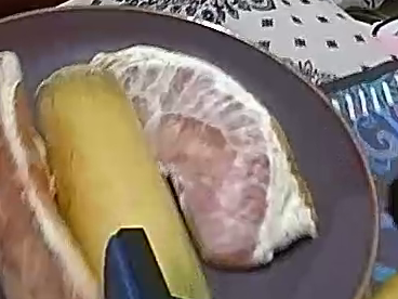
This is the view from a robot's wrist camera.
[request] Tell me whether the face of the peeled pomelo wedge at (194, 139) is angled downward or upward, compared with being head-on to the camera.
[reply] up
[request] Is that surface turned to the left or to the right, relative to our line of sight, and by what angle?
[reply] 11° left
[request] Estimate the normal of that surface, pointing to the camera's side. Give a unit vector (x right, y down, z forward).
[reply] x=-0.16, y=-0.45, z=-0.88
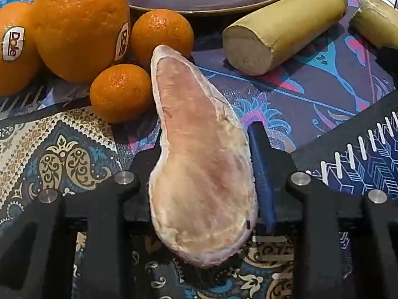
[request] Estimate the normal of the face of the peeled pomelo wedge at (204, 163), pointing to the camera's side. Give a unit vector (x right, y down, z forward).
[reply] x=0.24, y=-0.52, z=-0.82
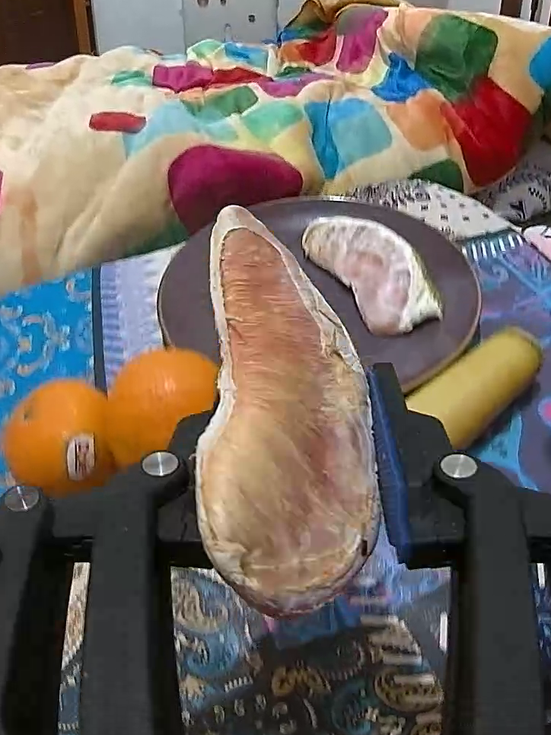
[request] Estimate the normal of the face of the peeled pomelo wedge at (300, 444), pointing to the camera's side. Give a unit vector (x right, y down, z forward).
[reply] x=0.35, y=-0.56, z=-0.75
